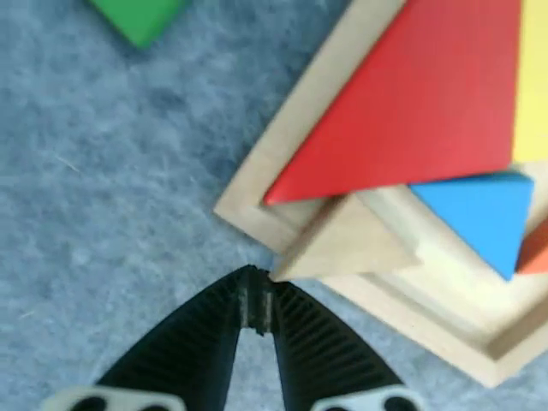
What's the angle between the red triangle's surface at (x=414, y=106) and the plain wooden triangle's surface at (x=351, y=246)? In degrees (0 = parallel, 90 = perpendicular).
11 deg

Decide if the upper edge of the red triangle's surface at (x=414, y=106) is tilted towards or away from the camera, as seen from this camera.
towards

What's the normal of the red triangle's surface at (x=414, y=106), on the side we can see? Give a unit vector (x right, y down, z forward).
[-0.06, 0.41, -0.91]

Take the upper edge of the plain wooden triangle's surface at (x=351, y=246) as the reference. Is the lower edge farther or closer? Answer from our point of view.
farther

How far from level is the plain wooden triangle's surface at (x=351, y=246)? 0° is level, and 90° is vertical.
11 deg

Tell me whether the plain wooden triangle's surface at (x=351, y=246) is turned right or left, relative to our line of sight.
right

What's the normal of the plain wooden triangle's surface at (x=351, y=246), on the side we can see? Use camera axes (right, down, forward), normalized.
[0.14, 0.39, -0.91]

